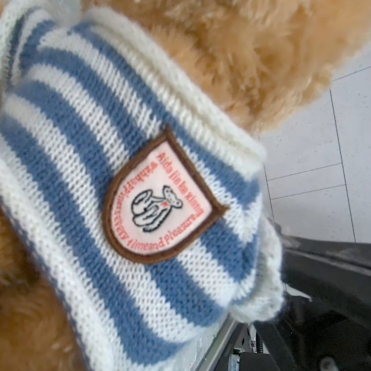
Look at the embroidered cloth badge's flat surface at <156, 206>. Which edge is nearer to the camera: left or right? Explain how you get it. Normal (right, down, forward): (0.38, -0.14, -0.91)
Result: Left.
